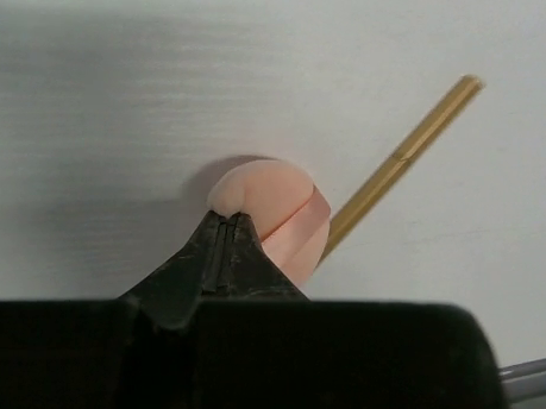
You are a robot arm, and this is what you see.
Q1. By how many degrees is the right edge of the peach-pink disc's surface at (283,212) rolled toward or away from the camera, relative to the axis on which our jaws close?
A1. away by 31°

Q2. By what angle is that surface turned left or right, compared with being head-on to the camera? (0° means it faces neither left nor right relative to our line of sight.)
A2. right by 35°

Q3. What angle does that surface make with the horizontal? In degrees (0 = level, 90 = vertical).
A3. 23°

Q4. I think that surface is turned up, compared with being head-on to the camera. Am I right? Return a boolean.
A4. false

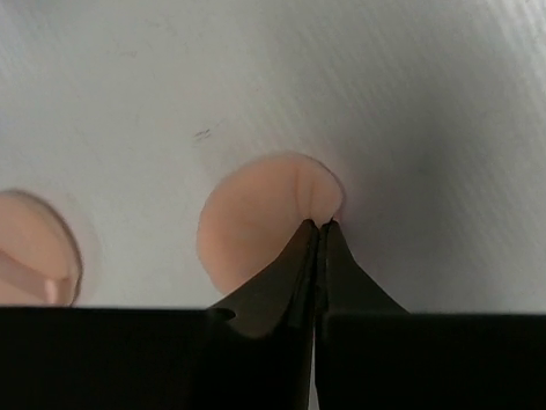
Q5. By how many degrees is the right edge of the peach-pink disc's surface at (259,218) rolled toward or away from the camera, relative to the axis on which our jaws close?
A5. toward by 19°

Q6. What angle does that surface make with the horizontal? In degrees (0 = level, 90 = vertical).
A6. 3°

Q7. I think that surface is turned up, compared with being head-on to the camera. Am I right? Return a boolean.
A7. false

